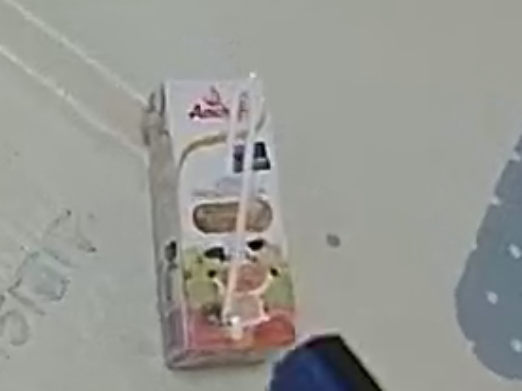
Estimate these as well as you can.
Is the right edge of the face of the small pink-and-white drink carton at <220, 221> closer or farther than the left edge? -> farther
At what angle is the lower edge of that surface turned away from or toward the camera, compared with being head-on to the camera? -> toward the camera by 18 degrees
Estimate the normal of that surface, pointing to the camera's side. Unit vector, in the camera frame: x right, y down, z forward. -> x=0.28, y=-0.32, z=-0.91
